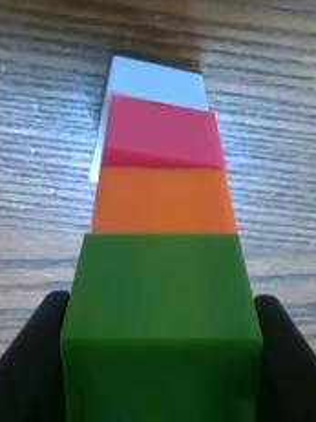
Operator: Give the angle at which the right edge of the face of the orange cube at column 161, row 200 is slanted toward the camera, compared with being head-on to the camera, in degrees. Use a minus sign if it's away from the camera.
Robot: -3
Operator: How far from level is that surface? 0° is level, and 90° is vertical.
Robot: 87°
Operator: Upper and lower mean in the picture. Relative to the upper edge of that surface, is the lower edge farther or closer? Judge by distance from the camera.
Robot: Closer
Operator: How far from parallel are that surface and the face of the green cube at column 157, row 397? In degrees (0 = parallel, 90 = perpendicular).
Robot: 71°
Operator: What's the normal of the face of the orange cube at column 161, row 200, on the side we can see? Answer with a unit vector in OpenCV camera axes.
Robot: [0.03, -0.81, -0.59]
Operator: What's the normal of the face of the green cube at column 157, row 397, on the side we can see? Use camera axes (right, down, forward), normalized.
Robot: [-0.02, 0.30, -0.95]
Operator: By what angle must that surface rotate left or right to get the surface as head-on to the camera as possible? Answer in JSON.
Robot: {"turn": "right", "degrees": 1}
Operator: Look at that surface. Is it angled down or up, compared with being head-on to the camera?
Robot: Down
